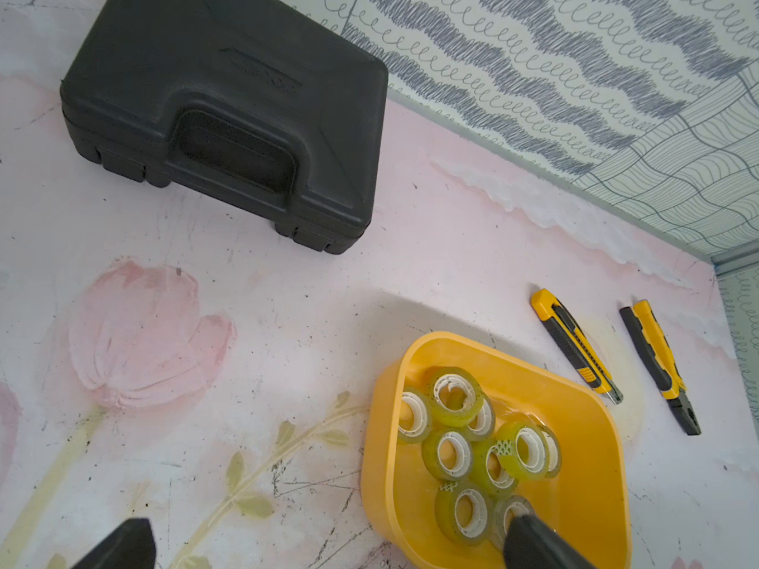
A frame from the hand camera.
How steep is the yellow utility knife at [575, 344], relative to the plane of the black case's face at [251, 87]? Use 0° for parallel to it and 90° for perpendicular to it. 0 deg
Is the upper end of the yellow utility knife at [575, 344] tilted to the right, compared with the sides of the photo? no
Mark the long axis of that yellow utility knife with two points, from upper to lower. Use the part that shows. [538, 291] and [616, 404]
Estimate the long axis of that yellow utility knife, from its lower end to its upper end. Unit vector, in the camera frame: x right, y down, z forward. [-0.59, -0.80, 0.00]
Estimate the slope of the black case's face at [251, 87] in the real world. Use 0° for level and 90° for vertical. 1 deg
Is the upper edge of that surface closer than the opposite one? no
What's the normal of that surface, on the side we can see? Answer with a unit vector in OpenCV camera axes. [0.49, -0.36, -0.79]
